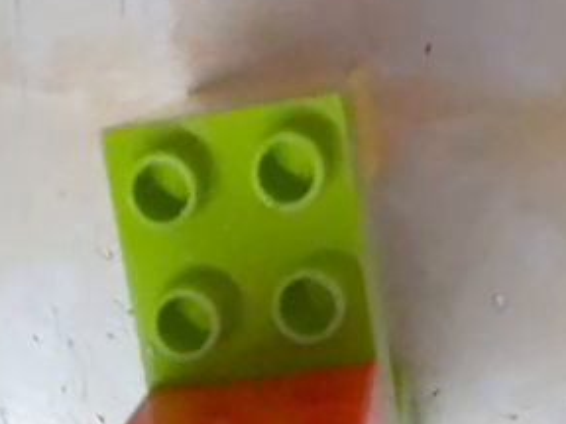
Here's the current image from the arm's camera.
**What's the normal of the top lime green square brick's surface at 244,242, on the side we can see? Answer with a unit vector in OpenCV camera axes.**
x=-0.13, y=0.08, z=-0.99

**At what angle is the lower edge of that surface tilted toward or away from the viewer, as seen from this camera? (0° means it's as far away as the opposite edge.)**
Away by 6°

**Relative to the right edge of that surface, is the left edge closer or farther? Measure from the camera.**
Farther

